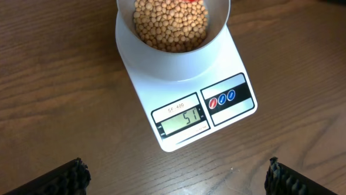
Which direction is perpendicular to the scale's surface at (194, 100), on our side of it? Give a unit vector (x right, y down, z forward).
x=0.13, y=0.00, z=-0.99
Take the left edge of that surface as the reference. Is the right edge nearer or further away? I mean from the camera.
further away
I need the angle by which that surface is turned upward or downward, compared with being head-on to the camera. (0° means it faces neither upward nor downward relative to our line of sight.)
down by 1°
